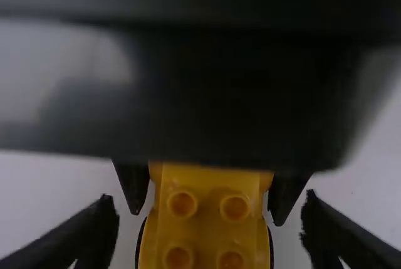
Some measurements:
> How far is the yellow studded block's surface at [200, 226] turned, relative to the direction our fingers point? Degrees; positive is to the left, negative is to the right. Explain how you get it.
Normal (right, down, forward): (-0.01, -0.06, -1.00)
Fingers: (0.02, -0.49, 0.87)
Result: -1
